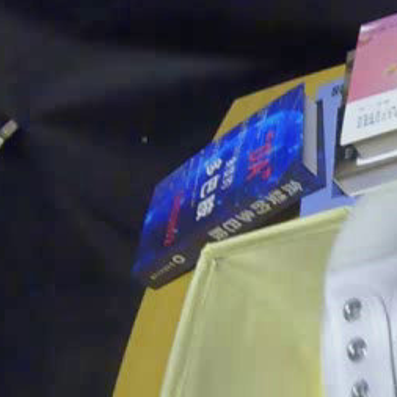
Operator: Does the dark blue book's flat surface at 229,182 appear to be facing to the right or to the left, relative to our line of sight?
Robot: Left
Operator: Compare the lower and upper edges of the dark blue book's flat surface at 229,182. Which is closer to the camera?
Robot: Lower
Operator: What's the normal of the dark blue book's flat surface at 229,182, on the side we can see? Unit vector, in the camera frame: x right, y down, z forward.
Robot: [-0.74, -0.52, -0.43]
